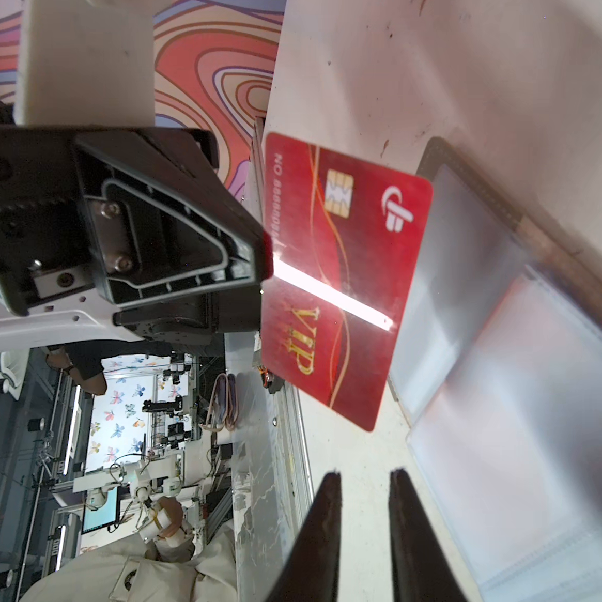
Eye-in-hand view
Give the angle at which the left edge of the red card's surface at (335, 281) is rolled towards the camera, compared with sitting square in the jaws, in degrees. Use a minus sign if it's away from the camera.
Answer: -28
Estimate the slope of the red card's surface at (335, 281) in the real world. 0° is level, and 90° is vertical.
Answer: 39 deg
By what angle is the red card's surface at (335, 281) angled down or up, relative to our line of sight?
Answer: Down by 23 deg
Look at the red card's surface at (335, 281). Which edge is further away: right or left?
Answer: The left edge
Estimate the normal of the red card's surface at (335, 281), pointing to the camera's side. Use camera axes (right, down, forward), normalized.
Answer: x=-0.60, y=0.37, z=-0.70
